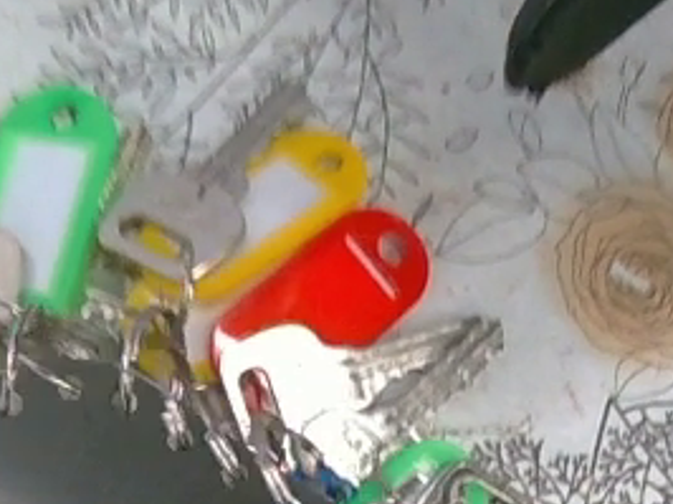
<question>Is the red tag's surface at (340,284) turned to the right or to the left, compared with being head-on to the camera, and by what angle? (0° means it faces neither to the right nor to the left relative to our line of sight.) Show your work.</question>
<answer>Normal (right, down, forward): [0.23, -0.37, -0.90]
Result: 15° right.</answer>
